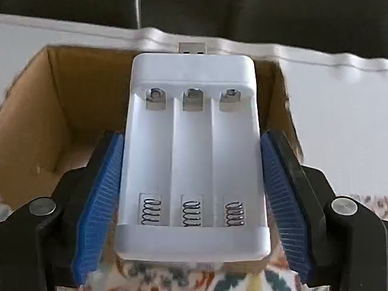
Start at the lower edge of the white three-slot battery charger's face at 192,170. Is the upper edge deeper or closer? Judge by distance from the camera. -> deeper
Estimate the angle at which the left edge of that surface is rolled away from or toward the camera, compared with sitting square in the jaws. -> 1 degree toward
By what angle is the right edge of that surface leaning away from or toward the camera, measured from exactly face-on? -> 2 degrees away
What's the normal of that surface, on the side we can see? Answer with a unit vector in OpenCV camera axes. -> (0.03, -0.45, -0.89)
